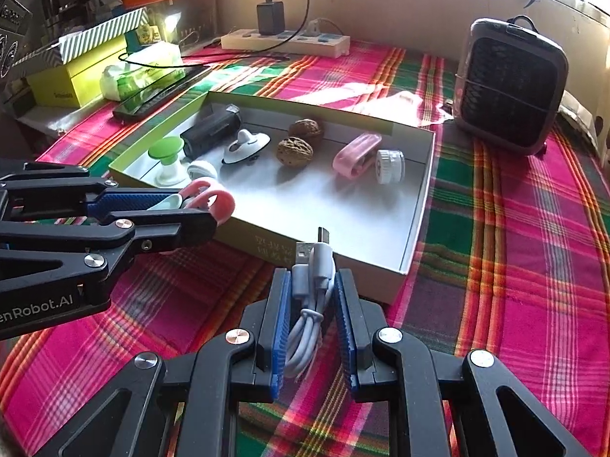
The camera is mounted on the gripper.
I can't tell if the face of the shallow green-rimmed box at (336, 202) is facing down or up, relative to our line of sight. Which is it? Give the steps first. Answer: Normal (right, down, forward): x=-0.04, y=-0.62, z=-0.78
Result: Up.
